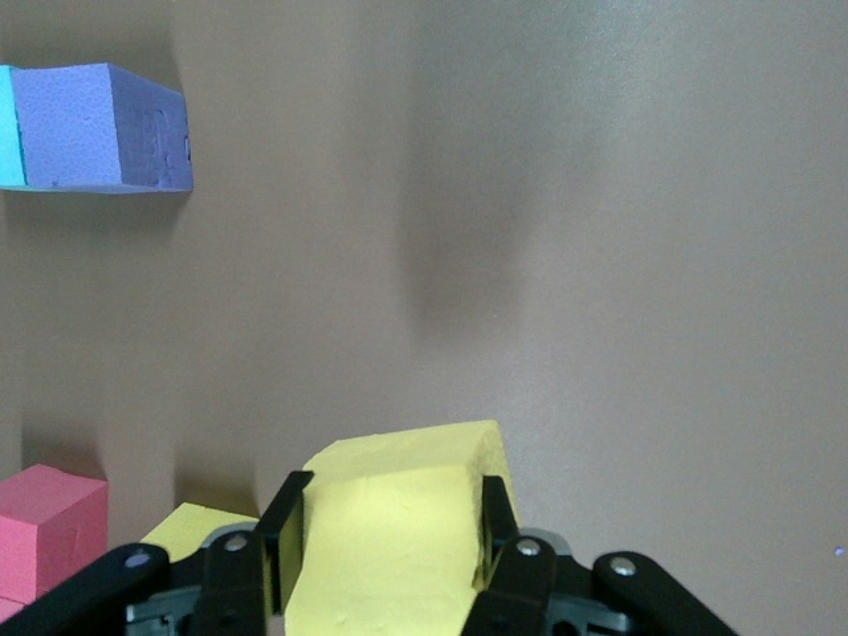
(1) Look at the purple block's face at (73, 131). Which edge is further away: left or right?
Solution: Left.
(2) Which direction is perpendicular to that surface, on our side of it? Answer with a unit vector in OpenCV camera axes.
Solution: [-0.18, 0.16, -0.97]
